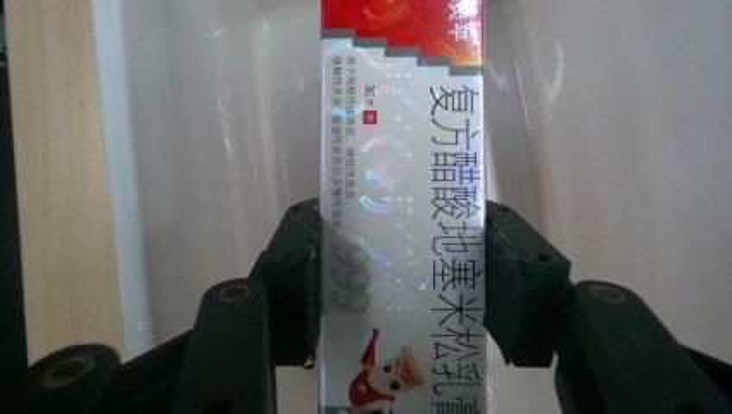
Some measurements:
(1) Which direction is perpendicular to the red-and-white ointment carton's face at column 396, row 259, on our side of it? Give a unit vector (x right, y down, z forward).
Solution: (0.00, -0.04, -1.00)
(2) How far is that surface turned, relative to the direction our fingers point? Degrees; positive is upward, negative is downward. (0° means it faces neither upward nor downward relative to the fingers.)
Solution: 20
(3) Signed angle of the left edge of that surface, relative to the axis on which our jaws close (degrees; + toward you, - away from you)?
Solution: -1
